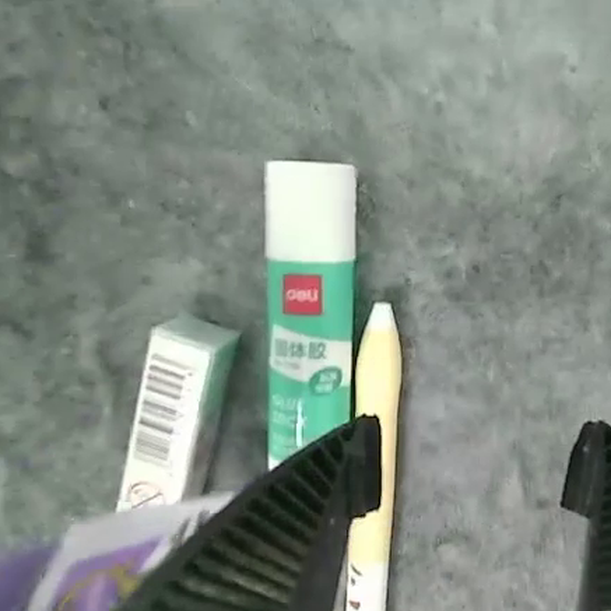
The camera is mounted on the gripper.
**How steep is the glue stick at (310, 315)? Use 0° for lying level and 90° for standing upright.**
3°

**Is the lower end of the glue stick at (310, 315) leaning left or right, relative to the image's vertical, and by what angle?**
1° right

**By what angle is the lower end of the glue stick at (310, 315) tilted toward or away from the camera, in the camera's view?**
6° away from the camera

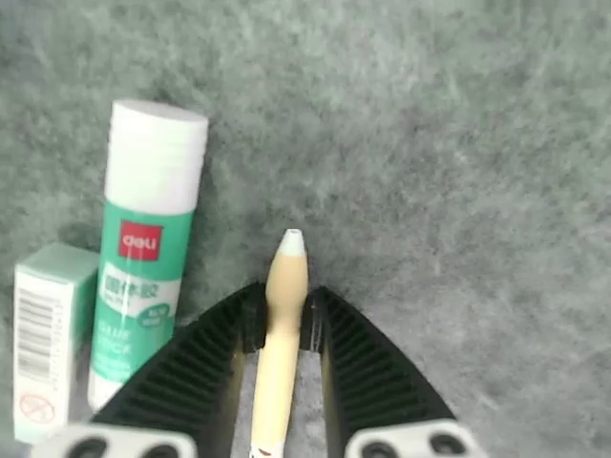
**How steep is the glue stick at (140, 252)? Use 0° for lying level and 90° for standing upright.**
5°

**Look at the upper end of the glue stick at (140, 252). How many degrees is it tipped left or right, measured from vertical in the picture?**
9° right

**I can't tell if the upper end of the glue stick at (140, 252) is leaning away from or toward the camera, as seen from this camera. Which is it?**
toward the camera

